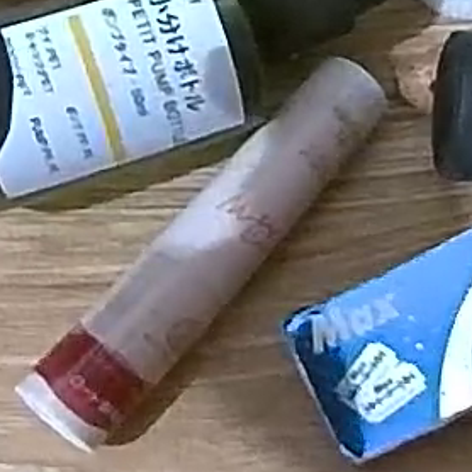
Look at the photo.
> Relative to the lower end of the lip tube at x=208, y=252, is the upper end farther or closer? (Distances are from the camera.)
farther
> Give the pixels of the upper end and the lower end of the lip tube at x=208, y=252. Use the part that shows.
x=366, y=72 and x=47, y=426
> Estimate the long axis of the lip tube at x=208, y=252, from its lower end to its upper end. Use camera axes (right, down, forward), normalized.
[0.61, -0.72, 0.32]
